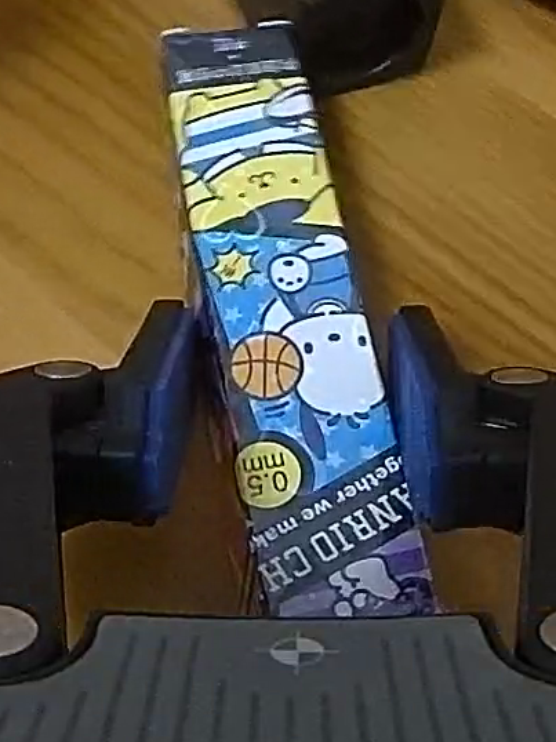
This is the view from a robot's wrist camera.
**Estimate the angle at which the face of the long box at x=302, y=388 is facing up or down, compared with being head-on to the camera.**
19 degrees up.

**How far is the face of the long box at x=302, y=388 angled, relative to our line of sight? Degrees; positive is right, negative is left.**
1

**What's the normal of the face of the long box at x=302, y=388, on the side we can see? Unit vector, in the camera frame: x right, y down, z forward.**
[0.00, -0.35, -0.94]

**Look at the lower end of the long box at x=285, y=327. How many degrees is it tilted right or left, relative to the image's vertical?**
13 degrees right.

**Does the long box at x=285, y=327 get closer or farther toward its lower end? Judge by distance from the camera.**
Closer.

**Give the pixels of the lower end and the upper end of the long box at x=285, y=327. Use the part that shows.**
x=357, y=630 and x=216, y=21

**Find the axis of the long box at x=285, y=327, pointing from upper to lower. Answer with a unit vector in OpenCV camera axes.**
[0.20, 0.91, -0.35]

